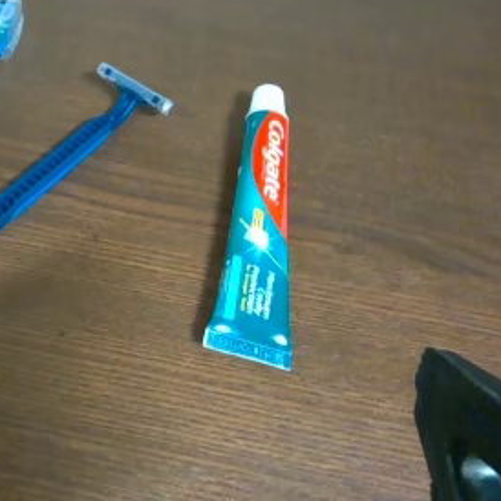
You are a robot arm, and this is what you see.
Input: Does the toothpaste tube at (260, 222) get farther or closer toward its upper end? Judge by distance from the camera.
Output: Farther
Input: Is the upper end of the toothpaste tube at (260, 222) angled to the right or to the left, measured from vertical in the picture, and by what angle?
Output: 5 deg right
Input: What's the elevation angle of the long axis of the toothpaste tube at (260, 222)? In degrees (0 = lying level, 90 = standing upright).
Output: 5 deg
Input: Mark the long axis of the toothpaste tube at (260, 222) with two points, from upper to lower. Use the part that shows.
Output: (272, 85) and (247, 363)
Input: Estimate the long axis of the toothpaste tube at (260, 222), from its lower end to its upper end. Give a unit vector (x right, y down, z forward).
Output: (0.10, -0.86, 0.51)
